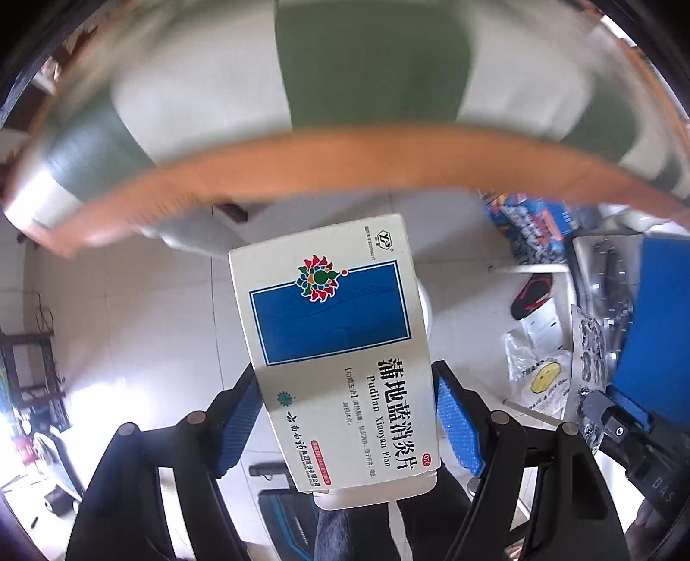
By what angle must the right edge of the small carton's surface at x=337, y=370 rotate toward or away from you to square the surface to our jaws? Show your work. Normal (right, down, forward): [-0.03, -0.04, -1.00]
Line between the fingertips: [1.00, 0.01, 0.01]
Result: turn it 3 deg away from me
